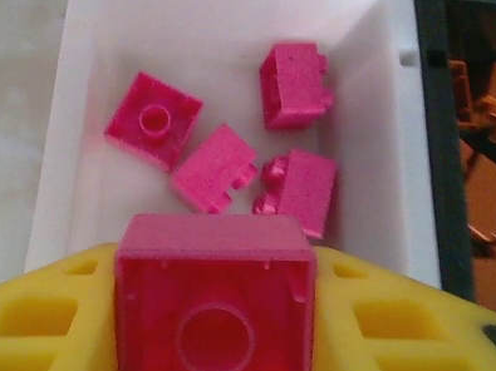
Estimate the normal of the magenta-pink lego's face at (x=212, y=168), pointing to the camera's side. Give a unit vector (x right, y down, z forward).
[0.18, -0.08, -0.98]
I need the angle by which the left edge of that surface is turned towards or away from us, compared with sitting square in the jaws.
6 degrees towards
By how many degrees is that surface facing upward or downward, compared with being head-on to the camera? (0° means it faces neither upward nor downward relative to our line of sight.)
6 degrees up
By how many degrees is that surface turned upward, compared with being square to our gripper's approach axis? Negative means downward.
41
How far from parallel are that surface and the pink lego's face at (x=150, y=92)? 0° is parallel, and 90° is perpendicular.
4 degrees
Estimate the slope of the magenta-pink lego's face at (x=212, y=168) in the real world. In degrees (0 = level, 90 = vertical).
3 degrees
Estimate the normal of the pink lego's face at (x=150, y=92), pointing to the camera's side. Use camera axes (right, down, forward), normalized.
[0.15, -0.01, -0.99]
